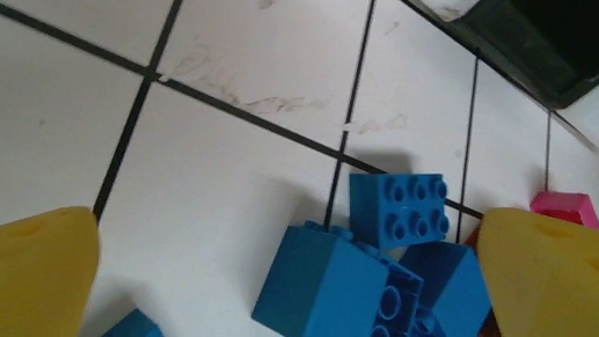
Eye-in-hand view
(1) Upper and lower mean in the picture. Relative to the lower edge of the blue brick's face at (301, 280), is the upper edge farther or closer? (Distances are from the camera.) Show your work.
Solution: Normal (right, down, forward): [-0.68, -0.44, -0.58]
Result: farther
